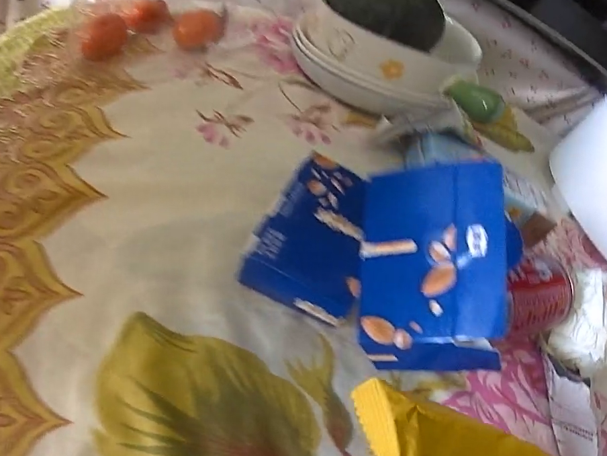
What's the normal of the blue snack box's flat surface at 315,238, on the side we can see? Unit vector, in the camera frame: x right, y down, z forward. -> (0.33, -0.58, -0.75)
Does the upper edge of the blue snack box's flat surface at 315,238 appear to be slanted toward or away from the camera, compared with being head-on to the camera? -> Away from the camera
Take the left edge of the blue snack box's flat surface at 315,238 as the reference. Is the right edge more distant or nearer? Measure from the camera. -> More distant
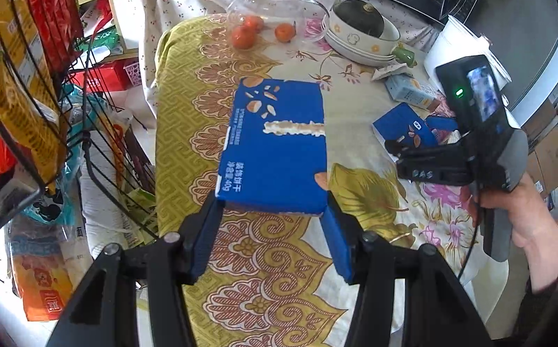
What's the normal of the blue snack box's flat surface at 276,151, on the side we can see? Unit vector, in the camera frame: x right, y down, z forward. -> (0.06, -0.41, -0.91)
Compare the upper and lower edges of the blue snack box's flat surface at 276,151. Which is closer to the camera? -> The lower edge
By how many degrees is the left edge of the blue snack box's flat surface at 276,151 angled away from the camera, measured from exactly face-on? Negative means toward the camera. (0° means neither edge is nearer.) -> -3
